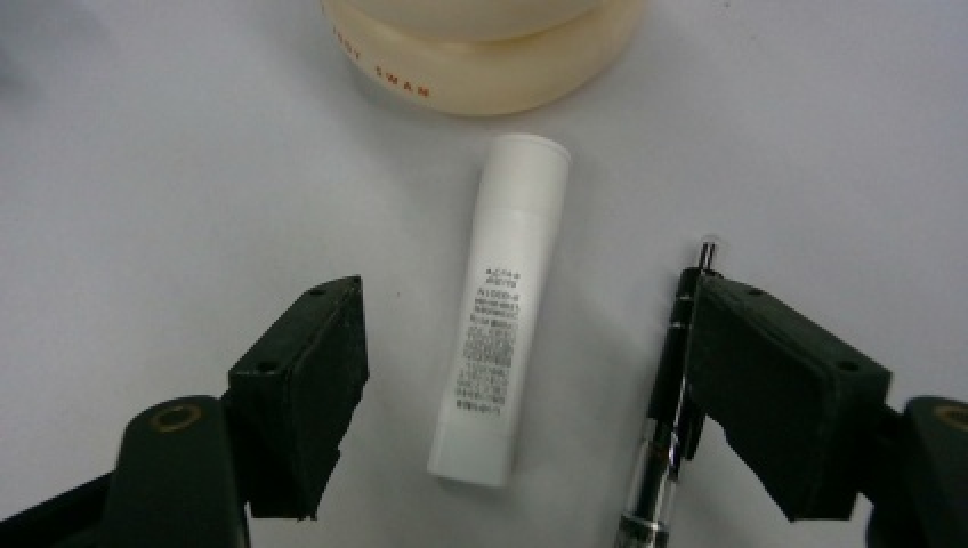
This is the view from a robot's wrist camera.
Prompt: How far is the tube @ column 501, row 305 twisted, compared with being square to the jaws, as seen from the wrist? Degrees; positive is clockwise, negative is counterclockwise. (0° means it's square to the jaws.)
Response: 13

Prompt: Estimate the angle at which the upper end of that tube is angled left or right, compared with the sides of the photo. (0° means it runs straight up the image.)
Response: 11° right

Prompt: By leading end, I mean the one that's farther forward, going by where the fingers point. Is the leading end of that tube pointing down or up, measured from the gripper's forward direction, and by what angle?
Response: 60° up

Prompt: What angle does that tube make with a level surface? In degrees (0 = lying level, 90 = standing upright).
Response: 1°

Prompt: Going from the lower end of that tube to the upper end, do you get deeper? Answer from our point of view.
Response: Yep

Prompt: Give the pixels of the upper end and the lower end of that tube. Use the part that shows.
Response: column 535, row 135 and column 465, row 481

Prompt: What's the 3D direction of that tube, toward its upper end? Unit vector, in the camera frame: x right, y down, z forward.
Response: [0.20, -0.96, 0.21]

